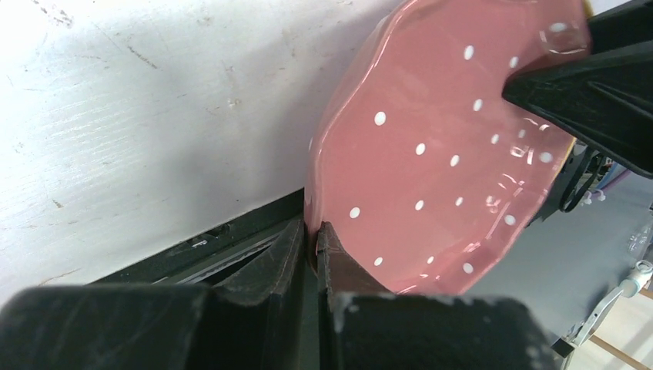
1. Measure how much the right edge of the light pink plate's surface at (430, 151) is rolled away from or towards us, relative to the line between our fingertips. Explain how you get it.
Normal (right, down, forward): [0.47, 0.38, -0.80]
Line between the fingertips: [1.00, 0.01, -0.01]
Result: Away from us by 29°
